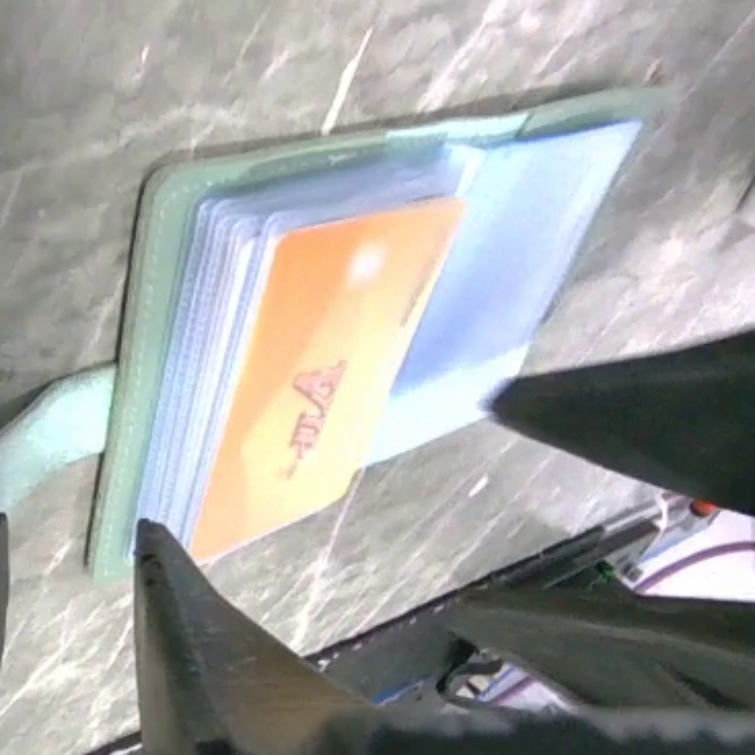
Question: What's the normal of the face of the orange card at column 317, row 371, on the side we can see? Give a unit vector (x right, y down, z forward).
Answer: [0.70, 0.56, -0.44]

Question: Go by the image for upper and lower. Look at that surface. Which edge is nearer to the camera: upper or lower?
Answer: upper

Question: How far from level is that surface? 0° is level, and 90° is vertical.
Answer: 1 degree

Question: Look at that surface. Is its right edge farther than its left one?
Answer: yes

